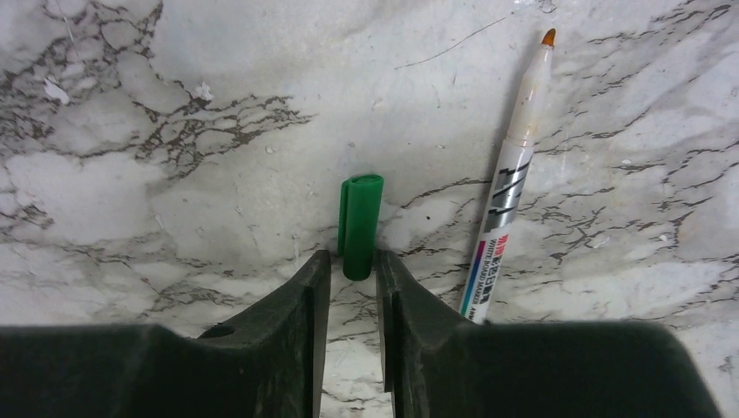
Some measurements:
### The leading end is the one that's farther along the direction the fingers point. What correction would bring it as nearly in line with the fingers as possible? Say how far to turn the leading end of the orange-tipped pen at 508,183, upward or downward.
Turn it downward by 63 degrees

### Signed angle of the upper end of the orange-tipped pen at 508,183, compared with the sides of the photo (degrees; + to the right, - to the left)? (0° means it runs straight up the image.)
15

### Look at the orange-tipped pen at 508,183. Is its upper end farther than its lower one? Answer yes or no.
No

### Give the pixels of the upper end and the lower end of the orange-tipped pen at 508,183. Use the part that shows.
550,28 and 469,321

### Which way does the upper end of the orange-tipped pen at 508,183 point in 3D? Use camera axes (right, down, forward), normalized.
x=0.12, y=-0.91, z=-0.39

